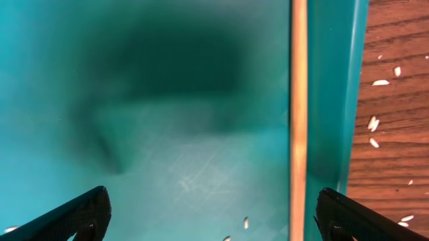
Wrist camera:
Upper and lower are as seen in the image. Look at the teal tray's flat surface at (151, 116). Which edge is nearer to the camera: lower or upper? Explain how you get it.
Normal (right, down, forward): x=0.04, y=0.36, z=-0.93
Result: The upper edge.
